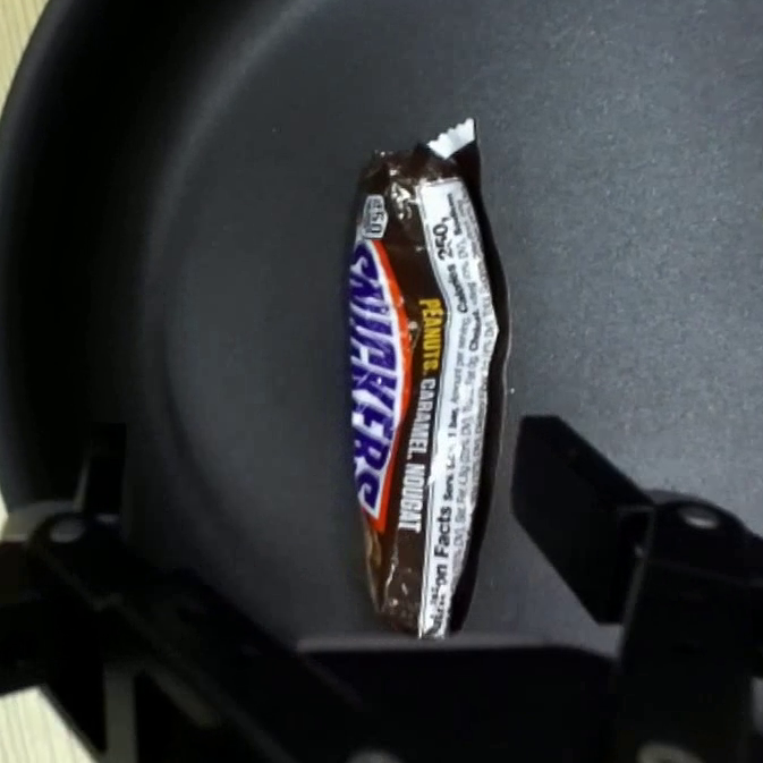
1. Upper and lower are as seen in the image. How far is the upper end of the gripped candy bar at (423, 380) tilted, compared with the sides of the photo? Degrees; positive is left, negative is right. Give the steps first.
Ends: upper (427, 123); lower (418, 636)
Result: -1
